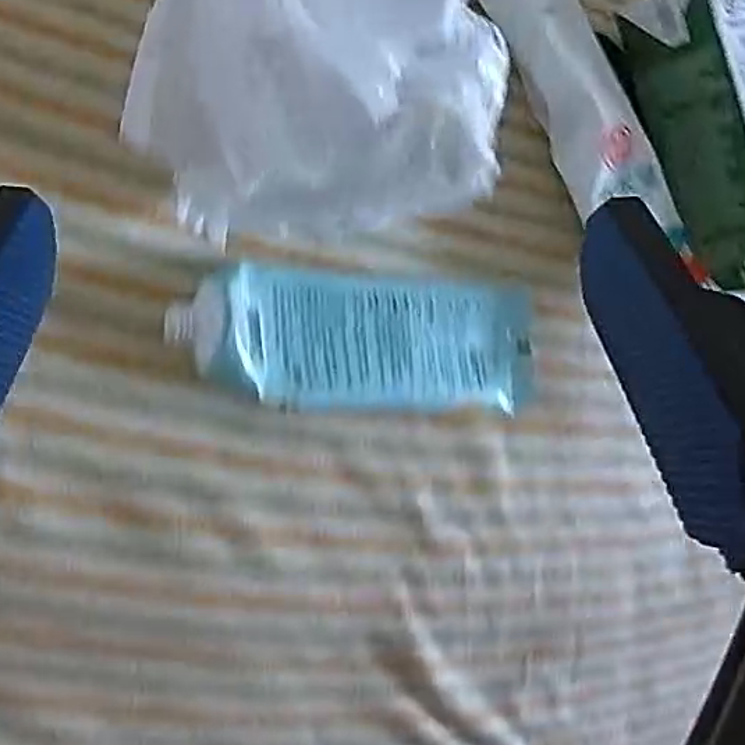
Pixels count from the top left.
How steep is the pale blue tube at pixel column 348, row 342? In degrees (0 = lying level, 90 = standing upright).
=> 6°
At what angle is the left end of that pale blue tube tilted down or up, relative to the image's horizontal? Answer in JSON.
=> {"direction": "up", "degrees": 5}
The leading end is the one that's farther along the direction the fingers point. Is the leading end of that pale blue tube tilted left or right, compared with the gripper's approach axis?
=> right
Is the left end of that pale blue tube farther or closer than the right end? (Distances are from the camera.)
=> closer
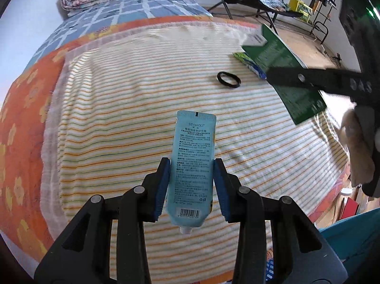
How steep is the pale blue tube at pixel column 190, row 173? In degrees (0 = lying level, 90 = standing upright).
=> 2°
